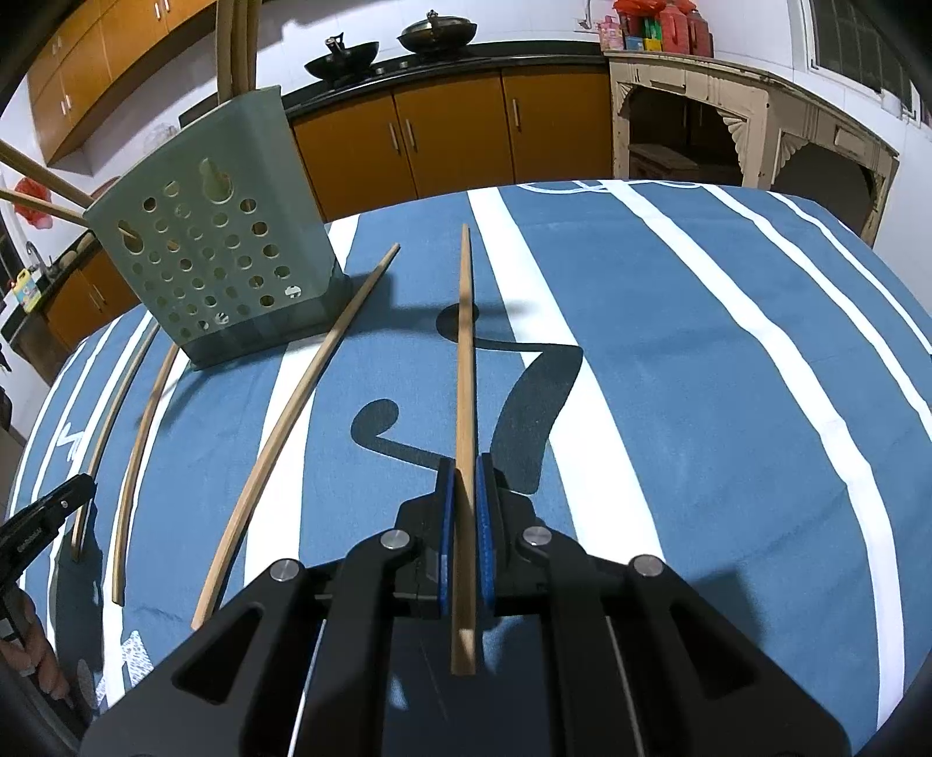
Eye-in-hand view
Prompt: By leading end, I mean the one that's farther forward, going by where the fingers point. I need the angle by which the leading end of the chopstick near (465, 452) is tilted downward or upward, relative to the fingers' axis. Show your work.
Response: Ends: upper (466, 224); lower (464, 675)
Axis, lower to upper (right, down, forward): x=0.00, y=-0.76, z=0.65
Fingers: x=0.00, y=-0.26, z=0.97
Result: 35 degrees up

